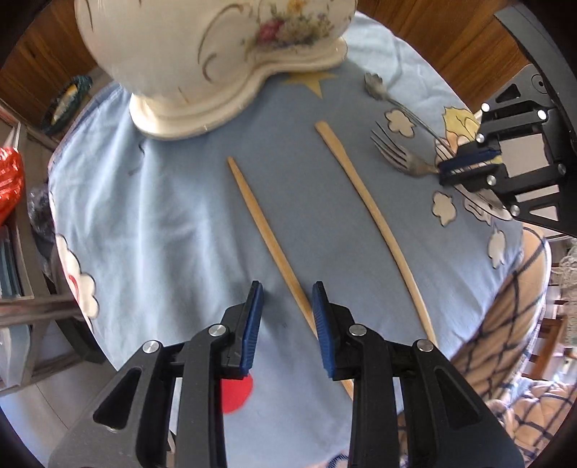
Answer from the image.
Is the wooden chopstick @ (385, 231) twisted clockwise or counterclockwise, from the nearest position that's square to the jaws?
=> CCW
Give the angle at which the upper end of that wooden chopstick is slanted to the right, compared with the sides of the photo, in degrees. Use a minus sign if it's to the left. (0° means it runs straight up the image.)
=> -27
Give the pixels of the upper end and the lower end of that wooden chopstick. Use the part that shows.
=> (317, 122) and (434, 348)
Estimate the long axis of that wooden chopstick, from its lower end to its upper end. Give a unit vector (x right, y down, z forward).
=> (-0.48, -0.87, 0.08)
